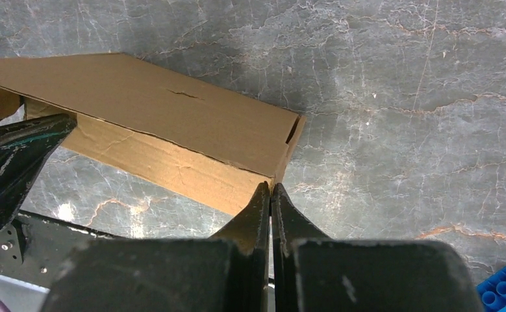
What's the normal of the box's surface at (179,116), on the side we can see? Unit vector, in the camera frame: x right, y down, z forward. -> [0.21, -0.85, -0.49]
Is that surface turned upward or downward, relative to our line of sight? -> Upward
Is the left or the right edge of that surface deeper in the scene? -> The right edge
